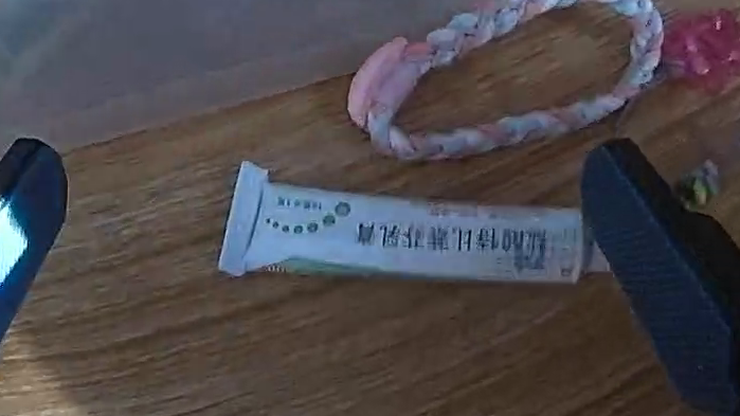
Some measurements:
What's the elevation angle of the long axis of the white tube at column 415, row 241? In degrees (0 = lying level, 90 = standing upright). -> 3°
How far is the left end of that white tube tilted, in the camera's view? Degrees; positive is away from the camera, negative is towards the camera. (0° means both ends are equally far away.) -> 6
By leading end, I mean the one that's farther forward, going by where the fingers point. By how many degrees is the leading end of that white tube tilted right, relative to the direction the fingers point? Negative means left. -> -75
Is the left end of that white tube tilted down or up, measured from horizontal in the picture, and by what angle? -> 4° up
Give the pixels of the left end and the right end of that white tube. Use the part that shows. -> column 225, row 218 and column 606, row 248
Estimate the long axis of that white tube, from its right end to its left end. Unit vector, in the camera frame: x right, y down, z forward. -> x=-0.98, y=-0.10, z=0.16
